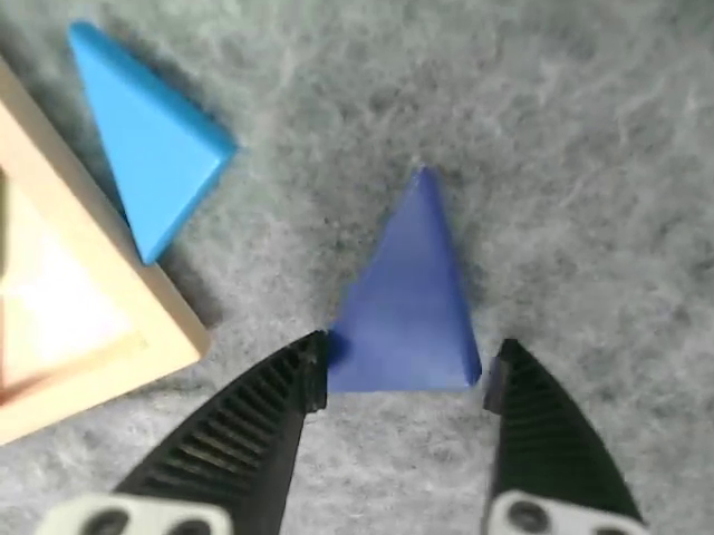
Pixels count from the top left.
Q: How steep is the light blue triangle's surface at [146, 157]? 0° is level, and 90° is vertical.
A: 2 deg
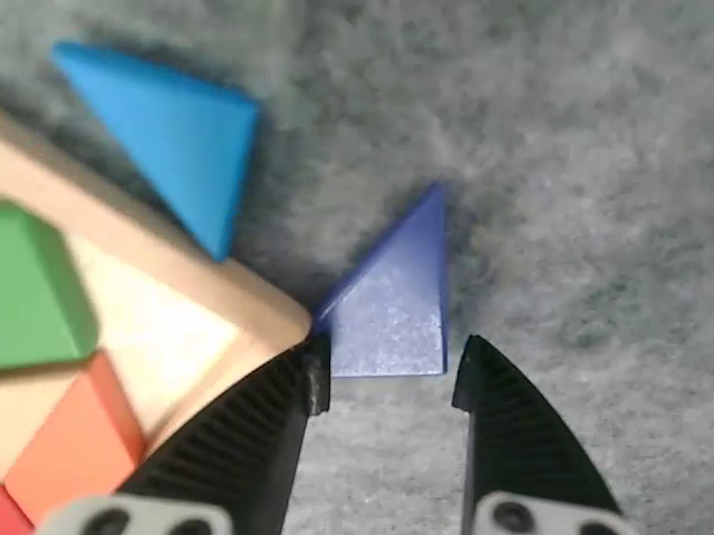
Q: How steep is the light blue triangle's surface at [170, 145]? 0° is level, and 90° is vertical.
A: 3 deg
